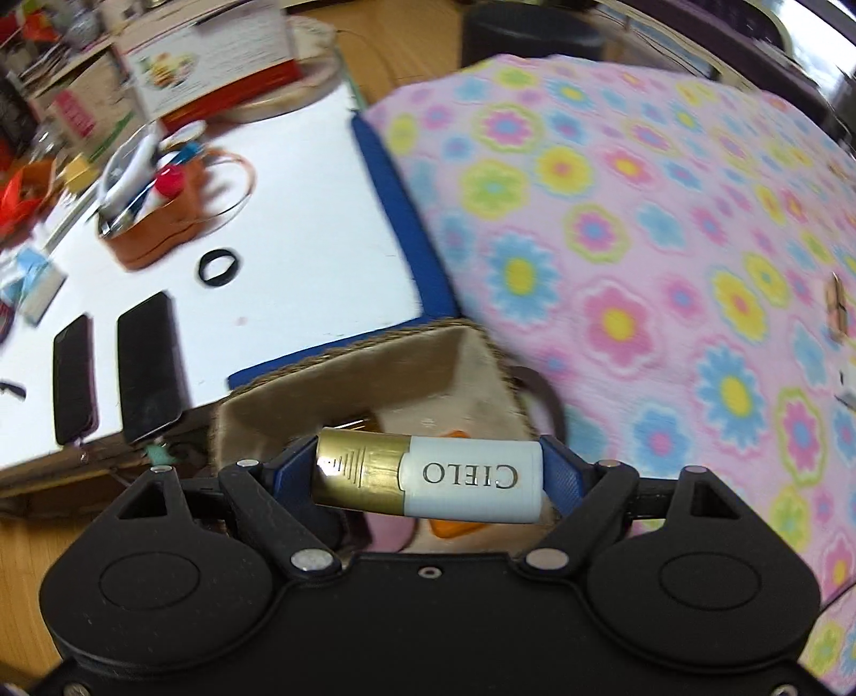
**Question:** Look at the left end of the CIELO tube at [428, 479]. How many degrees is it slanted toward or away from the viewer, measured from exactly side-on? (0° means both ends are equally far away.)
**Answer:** Away by 6°

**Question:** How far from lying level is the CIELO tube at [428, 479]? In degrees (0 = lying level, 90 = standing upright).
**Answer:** 4°

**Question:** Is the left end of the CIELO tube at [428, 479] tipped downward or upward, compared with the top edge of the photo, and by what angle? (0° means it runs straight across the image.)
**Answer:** Up by 6°

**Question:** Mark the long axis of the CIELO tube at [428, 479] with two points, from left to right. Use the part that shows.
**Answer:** [314, 463] and [542, 487]

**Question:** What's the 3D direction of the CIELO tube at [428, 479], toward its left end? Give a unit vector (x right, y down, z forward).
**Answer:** (-0.99, -0.07, 0.13)

